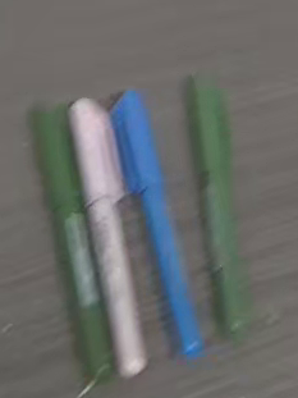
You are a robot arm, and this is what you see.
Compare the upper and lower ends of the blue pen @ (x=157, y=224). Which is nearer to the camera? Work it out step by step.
Ends: upper (x=123, y=92); lower (x=192, y=356)
Axis, lower to upper (right, down, forward): [-0.23, -0.82, 0.53]
Result: the lower end
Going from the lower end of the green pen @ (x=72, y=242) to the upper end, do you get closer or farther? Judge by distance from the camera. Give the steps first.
Ends: upper (x=43, y=103); lower (x=100, y=381)
Axis, lower to upper (right, down, forward): [-0.23, -0.79, 0.57]
Result: farther
